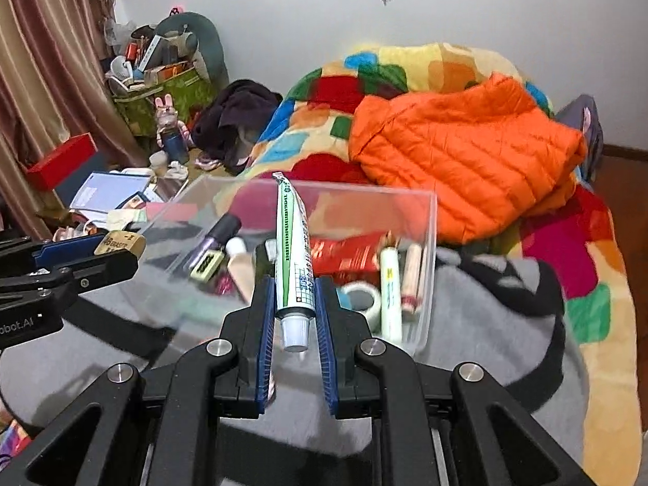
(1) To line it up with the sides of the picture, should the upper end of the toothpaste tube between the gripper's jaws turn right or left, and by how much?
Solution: Turn it 4° right
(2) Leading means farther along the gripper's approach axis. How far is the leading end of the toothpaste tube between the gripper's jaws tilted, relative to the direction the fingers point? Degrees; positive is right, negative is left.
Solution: -3
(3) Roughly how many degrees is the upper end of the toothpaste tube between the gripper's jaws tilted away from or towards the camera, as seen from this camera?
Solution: 40° away from the camera
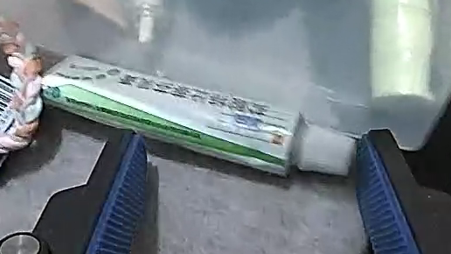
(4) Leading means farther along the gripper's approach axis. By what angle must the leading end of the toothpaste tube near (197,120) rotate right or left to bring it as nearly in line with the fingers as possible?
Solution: Turn it 74° right
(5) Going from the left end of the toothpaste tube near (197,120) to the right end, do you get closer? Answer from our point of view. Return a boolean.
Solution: True
